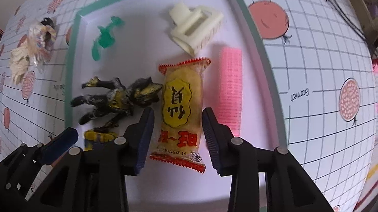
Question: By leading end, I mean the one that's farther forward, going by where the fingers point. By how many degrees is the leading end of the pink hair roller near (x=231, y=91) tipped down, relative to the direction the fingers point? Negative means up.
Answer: -57

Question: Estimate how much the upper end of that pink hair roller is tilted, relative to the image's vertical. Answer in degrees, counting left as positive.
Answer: -1

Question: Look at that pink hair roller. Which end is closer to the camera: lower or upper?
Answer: Lower

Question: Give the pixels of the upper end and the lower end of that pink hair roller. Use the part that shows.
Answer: (x=230, y=46) and (x=229, y=136)

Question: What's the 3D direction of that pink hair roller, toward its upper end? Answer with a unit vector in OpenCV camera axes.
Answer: [0.07, -0.99, 0.10]

